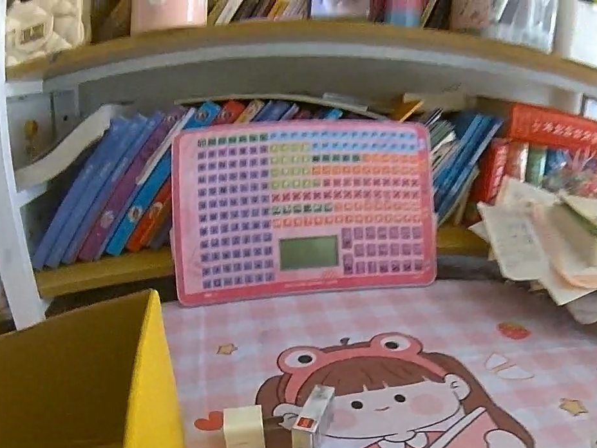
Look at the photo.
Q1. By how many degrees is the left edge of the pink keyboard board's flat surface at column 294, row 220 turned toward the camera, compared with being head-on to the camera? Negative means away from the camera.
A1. 6

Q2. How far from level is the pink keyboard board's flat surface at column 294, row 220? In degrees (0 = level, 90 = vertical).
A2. 66 degrees

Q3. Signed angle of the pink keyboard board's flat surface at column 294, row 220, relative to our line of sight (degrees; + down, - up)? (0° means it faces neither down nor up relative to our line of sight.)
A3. -9

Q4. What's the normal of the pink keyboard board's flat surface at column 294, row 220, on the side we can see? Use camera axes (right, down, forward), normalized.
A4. (0.11, -0.14, -0.98)

